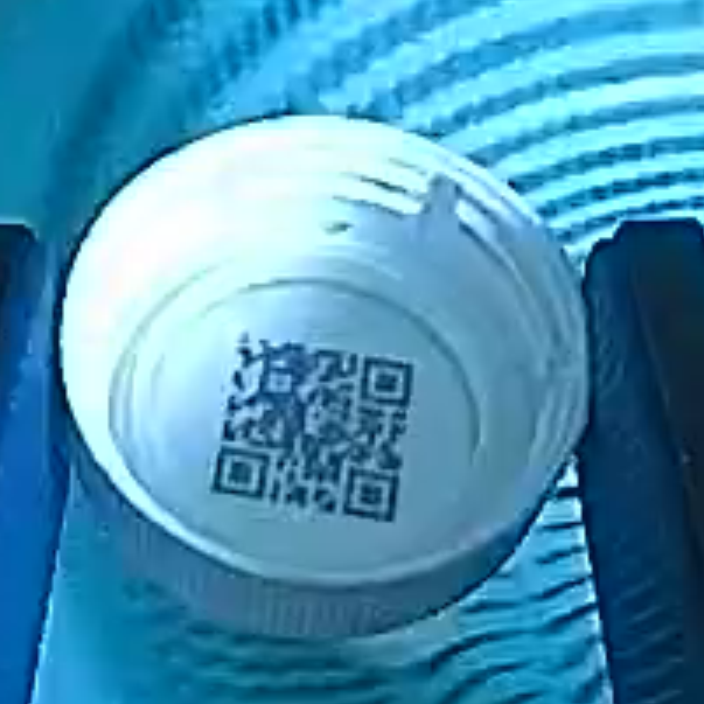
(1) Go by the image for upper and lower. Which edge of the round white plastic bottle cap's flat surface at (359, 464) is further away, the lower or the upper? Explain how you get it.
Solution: Normal (right, down, forward): x=-0.04, y=-0.44, z=-0.90
Result: upper
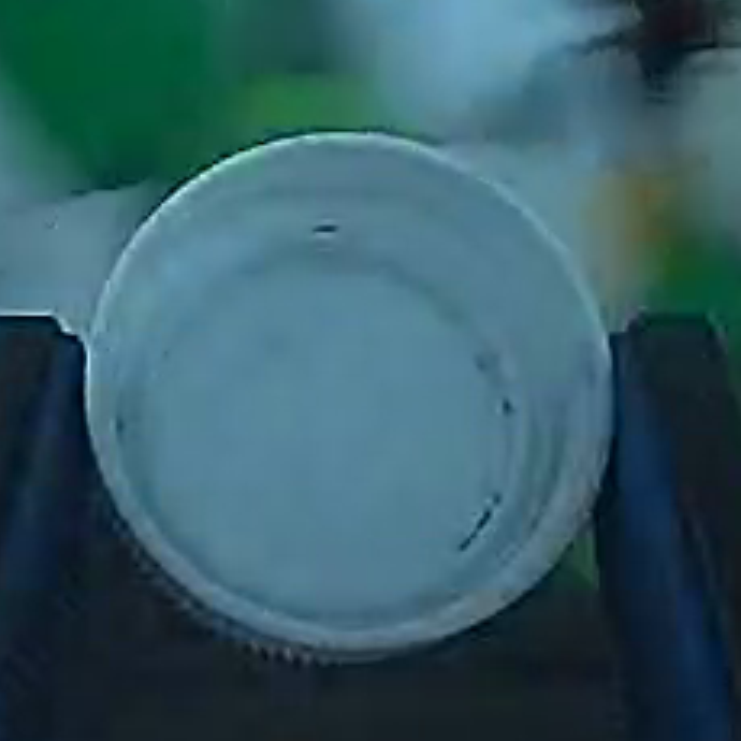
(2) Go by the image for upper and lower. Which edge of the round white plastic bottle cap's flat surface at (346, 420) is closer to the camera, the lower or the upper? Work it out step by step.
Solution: Normal (right, down, forward): x=0.02, y=-0.32, z=-0.95
Result: lower
